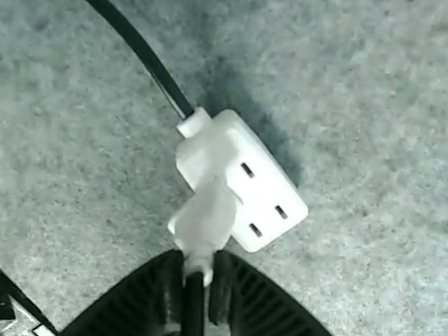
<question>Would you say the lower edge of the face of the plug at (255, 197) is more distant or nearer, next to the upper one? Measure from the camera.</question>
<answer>more distant</answer>
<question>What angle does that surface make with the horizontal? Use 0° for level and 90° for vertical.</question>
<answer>8°</answer>
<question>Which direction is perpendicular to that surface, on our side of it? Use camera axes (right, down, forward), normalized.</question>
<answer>x=-0.02, y=0.45, z=-0.89</answer>
